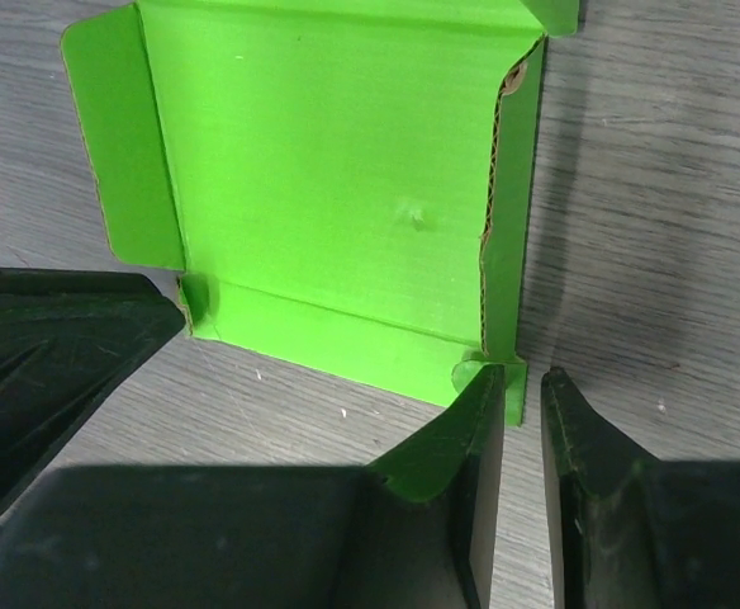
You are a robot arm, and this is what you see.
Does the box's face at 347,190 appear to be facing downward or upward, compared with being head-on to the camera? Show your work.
Normal (right, down, forward): [-0.54, 0.36, -0.76]
Result: down
